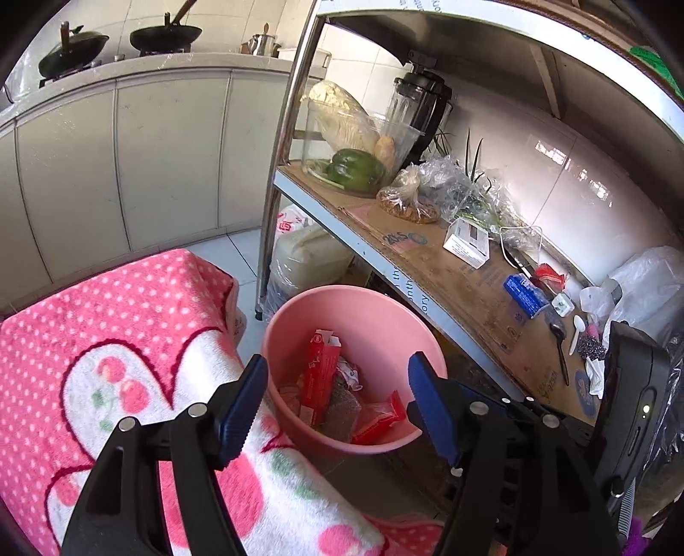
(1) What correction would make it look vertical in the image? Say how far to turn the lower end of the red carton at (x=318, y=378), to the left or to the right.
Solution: Turn it right by 11 degrees.
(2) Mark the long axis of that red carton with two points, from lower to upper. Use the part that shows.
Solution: (x=309, y=425) and (x=328, y=330)
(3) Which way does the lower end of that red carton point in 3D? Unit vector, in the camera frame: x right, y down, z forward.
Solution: (-0.19, 0.97, -0.16)
